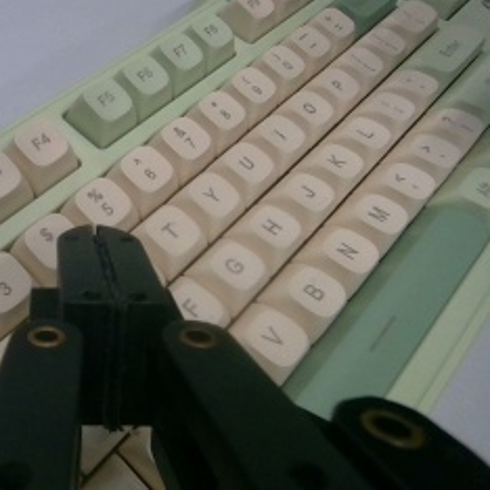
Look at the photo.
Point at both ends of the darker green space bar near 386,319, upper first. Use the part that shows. 474,214 and 308,411
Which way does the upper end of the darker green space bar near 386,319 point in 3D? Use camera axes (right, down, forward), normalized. (0.56, -0.54, 0.63)
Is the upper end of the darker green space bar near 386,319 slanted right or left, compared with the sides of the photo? right
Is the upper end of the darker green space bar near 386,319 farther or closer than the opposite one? farther
